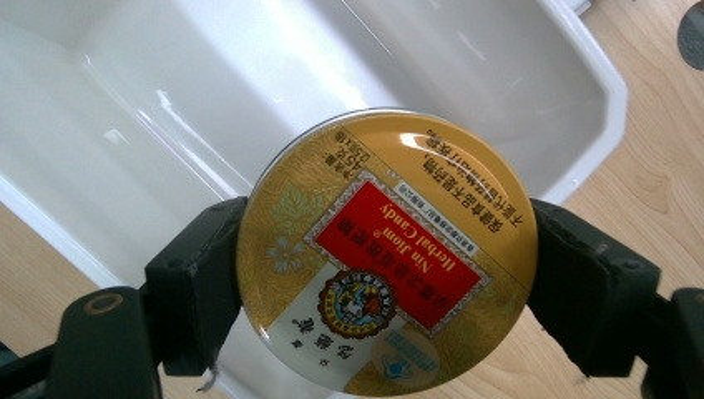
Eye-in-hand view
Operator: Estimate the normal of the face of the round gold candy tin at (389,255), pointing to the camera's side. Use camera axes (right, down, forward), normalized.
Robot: x=0.05, y=0.20, z=-0.98
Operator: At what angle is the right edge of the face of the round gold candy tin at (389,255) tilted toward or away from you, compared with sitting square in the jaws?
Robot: Away by 2°.
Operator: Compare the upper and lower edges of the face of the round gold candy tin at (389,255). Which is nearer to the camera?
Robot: Upper.
